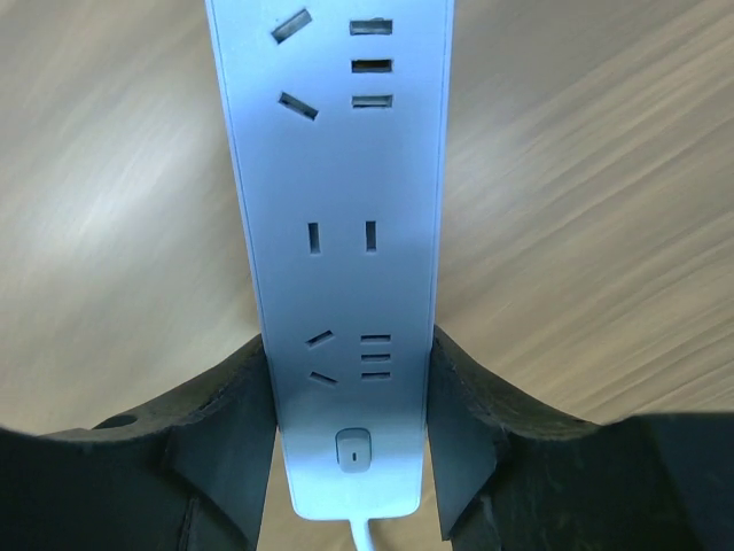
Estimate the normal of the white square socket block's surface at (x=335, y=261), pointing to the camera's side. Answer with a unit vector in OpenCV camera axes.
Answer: x=0.02, y=0.50, z=-0.87
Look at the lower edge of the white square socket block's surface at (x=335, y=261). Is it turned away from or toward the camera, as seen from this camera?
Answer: away from the camera
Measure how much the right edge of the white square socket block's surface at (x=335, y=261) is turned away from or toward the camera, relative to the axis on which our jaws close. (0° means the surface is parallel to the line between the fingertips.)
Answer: 1° away from the camera
